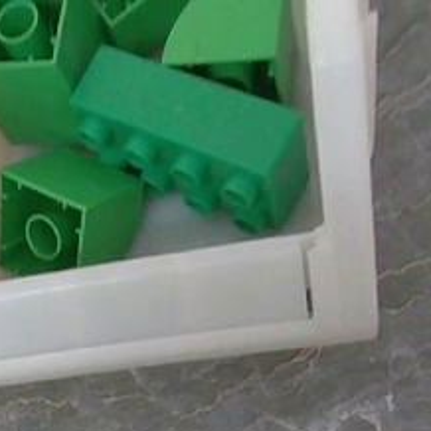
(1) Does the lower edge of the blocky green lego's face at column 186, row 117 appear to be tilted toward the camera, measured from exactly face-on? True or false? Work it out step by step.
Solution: Normal (right, down, forward): (-0.20, -0.43, -0.88)
Result: True
